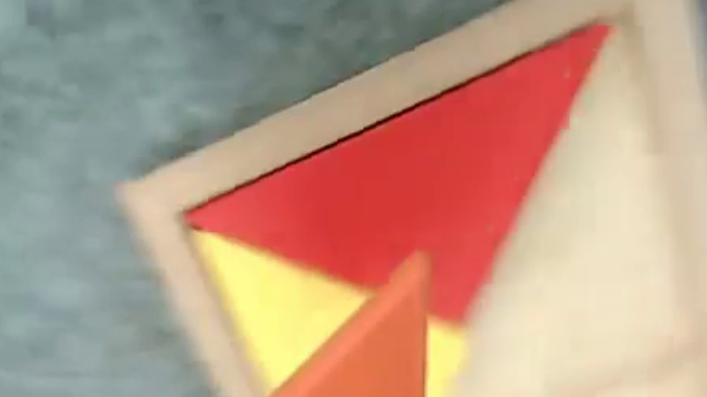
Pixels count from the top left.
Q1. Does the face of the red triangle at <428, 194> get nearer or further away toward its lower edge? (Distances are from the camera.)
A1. further away

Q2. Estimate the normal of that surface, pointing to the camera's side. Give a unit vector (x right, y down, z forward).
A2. [0.05, 0.17, -0.98]

